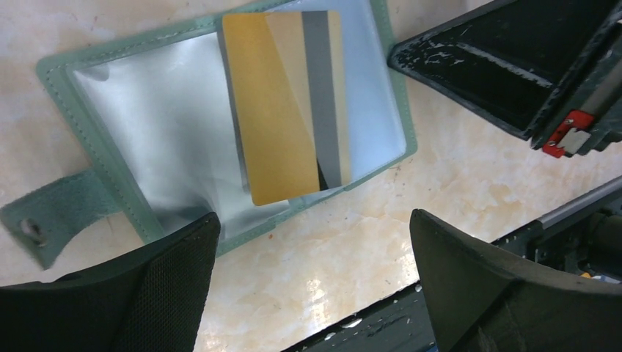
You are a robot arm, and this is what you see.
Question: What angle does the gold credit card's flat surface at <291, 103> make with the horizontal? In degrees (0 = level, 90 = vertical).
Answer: 0°

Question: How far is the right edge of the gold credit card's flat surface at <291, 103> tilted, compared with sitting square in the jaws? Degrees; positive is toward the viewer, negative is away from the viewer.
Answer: -26

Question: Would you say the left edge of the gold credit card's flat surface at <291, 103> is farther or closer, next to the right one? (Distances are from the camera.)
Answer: Closer

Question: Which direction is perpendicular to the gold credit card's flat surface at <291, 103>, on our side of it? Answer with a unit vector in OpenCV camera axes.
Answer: x=0.43, y=0.22, z=-0.88

